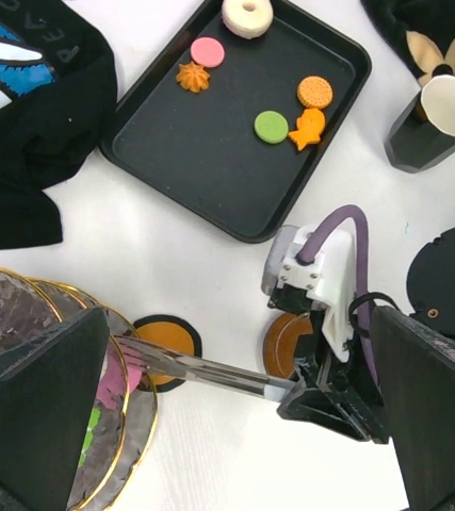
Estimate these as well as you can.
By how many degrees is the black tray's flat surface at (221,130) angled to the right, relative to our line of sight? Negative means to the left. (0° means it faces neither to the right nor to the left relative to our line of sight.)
10

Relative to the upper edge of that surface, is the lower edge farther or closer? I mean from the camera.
closer

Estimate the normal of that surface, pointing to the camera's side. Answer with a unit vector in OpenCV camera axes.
[0.15, -0.28, -0.95]

